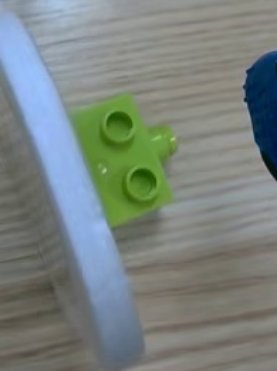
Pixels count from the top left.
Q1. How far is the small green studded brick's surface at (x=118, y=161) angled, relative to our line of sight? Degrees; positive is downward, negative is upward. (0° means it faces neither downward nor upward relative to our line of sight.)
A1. -7

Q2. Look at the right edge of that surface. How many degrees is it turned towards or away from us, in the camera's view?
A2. towards us by 2°

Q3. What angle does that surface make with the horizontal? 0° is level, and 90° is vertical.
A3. 12°

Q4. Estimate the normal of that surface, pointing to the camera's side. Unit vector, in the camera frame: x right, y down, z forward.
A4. (0.00, -0.07, -1.00)

